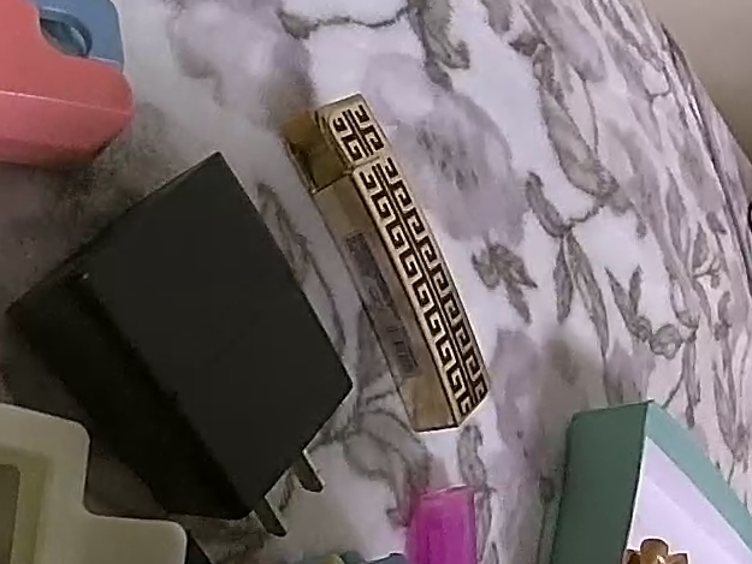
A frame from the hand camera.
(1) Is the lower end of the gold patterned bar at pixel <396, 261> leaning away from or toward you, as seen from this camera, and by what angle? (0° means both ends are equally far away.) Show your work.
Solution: Ends: lower <459, 424>; upper <317, 105>
Axis, upper to lower (right, down, forward): [0.42, 0.90, 0.12]
Result: 6° away from me
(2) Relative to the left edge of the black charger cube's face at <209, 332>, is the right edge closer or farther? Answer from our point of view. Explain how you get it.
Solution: Normal (right, down, forward): [0.75, -0.16, -0.64]
Result: farther
